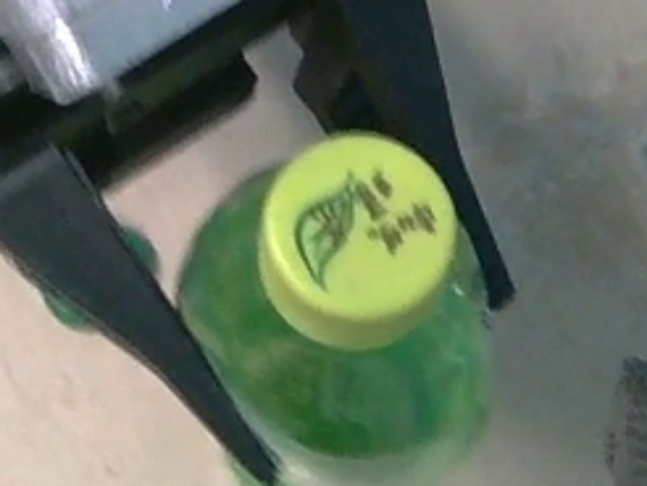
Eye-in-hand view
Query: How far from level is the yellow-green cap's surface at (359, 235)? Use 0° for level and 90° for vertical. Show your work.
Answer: Normal (right, down, forward): (0.06, -0.18, -0.98)
Up: (0.06, -0.35, -0.94)
Result: 10 deg
